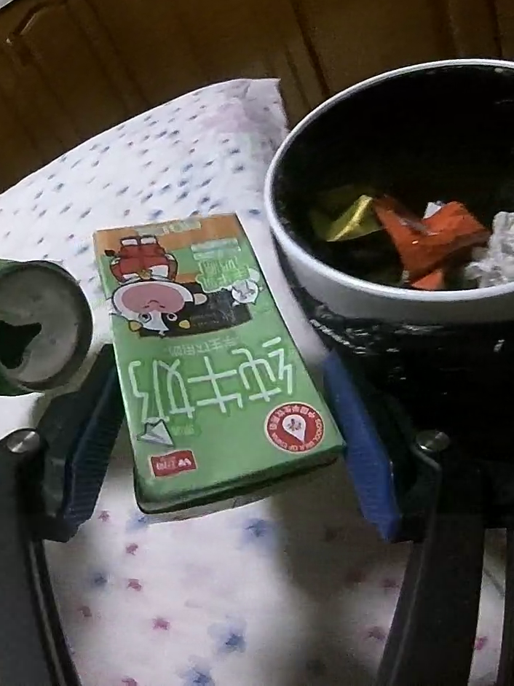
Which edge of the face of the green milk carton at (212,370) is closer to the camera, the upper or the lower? the lower edge
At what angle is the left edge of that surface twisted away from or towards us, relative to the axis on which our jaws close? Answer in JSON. {"direction": "away", "degrees": 2}
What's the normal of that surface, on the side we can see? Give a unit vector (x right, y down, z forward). [0.02, -0.55, -0.83]
